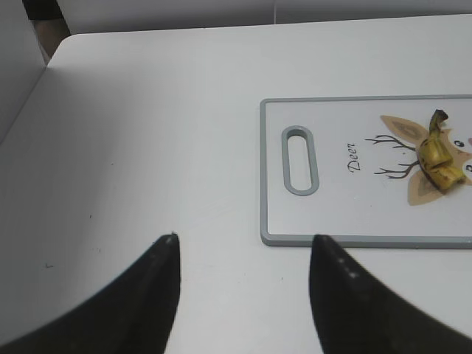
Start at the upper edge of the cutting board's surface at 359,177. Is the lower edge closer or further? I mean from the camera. closer
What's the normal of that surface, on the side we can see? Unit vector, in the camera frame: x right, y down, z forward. [-0.07, -0.61, -0.79]
